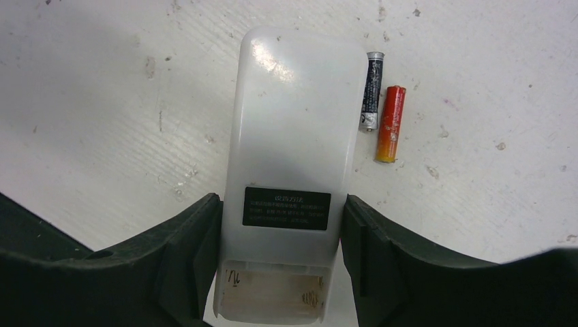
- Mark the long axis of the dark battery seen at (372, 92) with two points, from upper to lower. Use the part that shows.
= (377, 52) and (367, 131)
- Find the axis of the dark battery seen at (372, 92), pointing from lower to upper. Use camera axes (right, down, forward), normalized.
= [0.10, -0.99, -0.12]
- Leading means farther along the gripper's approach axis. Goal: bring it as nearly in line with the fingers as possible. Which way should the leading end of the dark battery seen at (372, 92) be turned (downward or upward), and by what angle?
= turn it 47 degrees downward
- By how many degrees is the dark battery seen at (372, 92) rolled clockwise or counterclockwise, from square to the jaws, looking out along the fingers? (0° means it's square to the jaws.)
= 8 degrees clockwise
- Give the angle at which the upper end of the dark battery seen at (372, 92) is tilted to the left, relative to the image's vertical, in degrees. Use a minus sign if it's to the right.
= -7
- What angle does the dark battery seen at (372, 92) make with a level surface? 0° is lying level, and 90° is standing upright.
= 1 degree
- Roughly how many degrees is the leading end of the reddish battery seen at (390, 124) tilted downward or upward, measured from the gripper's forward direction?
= 45 degrees upward
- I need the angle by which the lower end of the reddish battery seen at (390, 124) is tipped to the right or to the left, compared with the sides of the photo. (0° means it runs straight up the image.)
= 8 degrees to the left
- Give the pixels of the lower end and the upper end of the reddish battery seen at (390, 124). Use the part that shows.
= (385, 162) and (396, 85)
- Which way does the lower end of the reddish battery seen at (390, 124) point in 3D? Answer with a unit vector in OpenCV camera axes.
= [-0.11, 0.99, 0.09]
